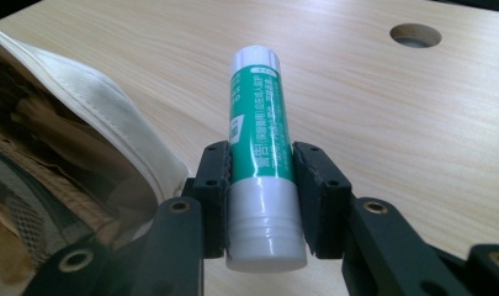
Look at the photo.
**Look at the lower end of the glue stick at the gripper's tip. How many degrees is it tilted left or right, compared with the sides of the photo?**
Right by 3°

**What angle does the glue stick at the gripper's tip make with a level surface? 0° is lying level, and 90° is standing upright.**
5°

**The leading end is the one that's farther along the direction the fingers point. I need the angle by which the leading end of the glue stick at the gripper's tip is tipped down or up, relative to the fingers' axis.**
Up by 39°

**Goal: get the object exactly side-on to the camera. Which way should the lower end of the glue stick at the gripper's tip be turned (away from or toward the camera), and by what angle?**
Turn it away from the camera by 37°

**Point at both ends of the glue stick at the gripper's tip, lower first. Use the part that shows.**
(266, 271) and (255, 45)

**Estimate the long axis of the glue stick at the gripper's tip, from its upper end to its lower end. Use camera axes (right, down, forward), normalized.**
(0.02, 0.84, -0.54)

